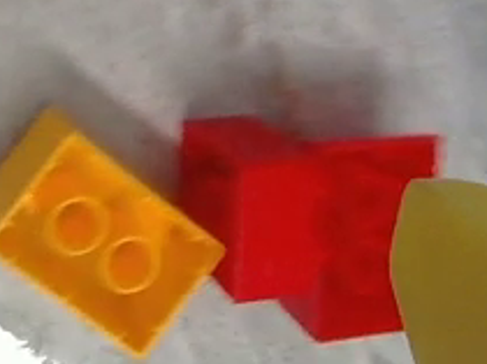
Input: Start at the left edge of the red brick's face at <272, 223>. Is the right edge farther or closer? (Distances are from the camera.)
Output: farther
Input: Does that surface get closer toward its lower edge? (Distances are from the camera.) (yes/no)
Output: no
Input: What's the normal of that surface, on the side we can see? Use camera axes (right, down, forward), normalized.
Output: x=0.44, y=0.36, z=-0.82
